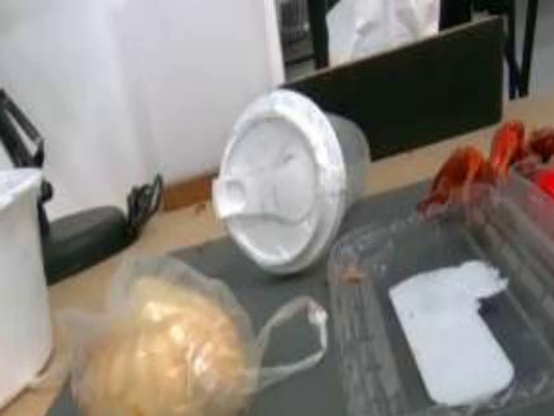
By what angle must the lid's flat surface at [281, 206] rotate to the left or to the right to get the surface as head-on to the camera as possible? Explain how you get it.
Normal (right, down, forward): [-0.36, 0.16, -0.92]
Result: turn it 21° right
